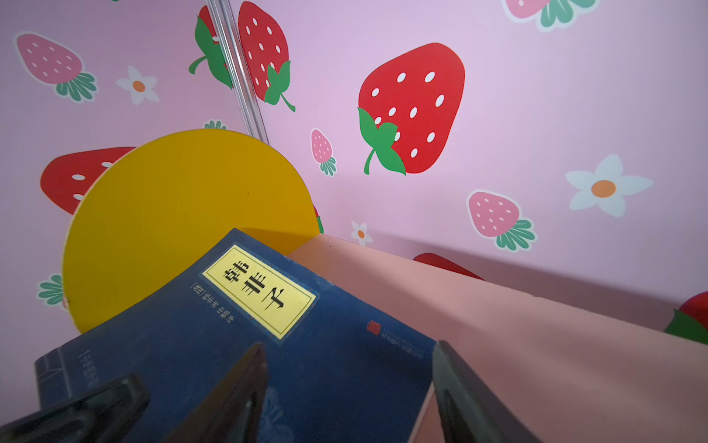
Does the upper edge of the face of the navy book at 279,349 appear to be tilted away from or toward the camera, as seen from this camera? away from the camera
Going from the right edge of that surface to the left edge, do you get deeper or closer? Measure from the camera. deeper
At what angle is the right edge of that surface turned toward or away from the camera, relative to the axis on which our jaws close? 6 deg toward the camera
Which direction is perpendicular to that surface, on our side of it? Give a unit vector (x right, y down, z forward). x=-0.09, y=-0.78, z=-0.61
